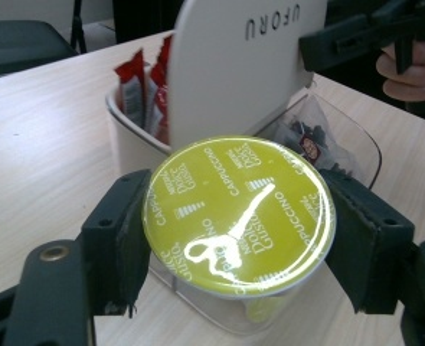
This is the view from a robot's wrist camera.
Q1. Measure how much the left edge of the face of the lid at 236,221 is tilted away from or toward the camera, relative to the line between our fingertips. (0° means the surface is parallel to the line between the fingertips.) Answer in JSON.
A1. {"direction": "away", "degrees": 7}

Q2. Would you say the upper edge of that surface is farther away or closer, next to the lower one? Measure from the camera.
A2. farther away

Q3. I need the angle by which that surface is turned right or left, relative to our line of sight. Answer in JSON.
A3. {"direction": "left", "degrees": 2}

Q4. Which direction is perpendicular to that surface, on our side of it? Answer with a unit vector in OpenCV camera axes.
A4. (-0.10, -0.60, -0.79)

